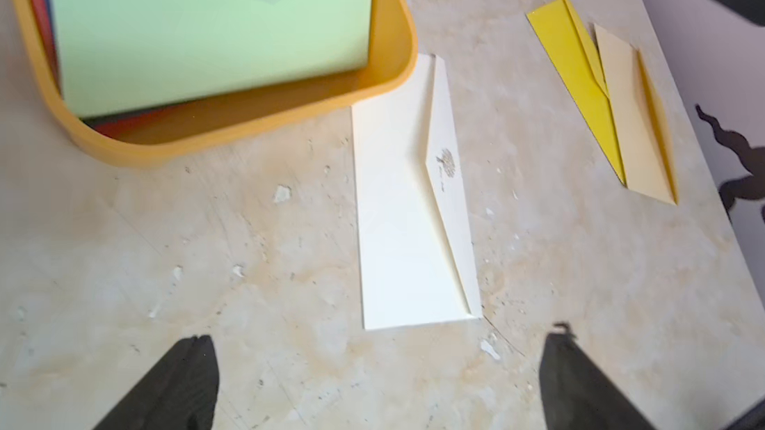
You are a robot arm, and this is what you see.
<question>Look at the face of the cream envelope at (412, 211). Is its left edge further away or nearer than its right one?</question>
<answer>nearer</answer>
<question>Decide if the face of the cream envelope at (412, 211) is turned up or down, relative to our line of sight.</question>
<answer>up</answer>
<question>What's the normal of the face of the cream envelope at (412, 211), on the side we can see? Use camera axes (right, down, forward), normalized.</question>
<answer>[0.54, -0.18, -0.83]</answer>
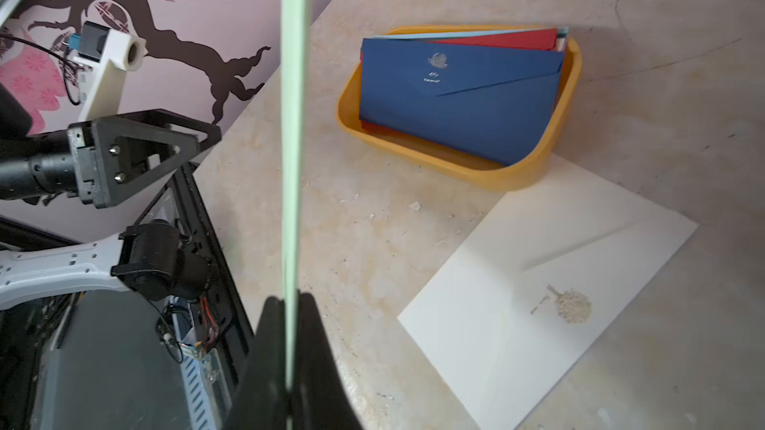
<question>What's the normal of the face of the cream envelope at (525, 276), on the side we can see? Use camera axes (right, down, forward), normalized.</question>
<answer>[-0.40, -0.33, -0.86]</answer>
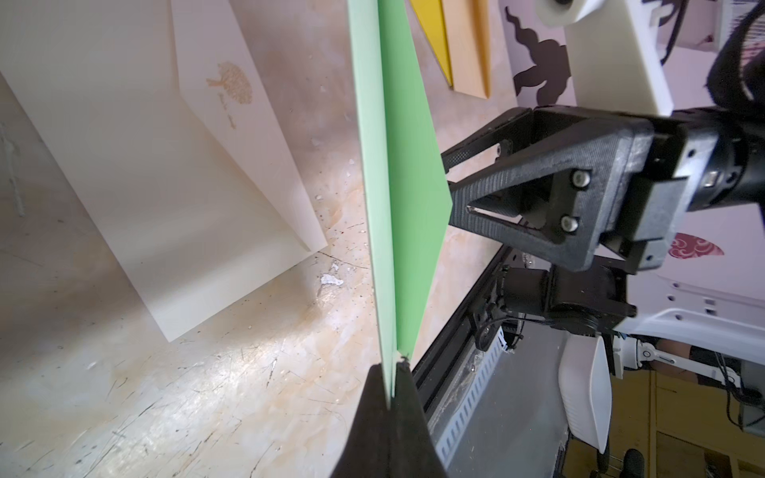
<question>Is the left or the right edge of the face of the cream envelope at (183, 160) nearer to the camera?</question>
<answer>the left edge</answer>
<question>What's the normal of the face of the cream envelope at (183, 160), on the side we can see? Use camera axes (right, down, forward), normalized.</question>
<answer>[0.69, -0.02, -0.72]</answer>
